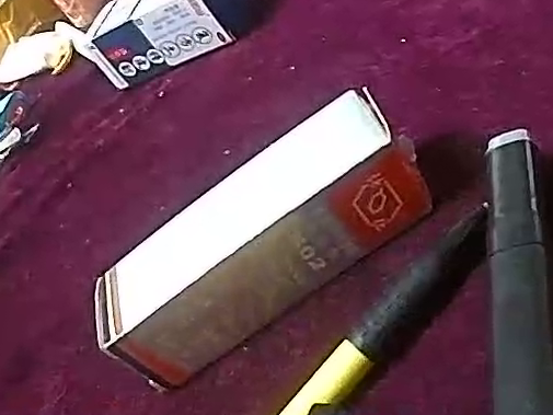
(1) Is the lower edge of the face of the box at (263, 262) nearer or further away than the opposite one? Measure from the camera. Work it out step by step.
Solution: Normal (right, down, forward): (0.19, 0.53, -0.83)
Result: further away
